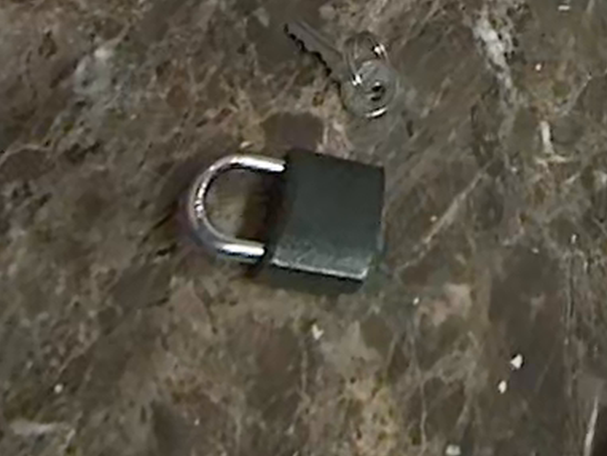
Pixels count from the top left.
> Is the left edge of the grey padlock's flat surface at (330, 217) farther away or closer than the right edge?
Closer
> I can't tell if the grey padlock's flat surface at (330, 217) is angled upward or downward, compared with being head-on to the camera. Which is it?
Up
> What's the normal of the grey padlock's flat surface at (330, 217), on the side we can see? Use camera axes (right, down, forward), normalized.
[0.41, -0.37, -0.83]
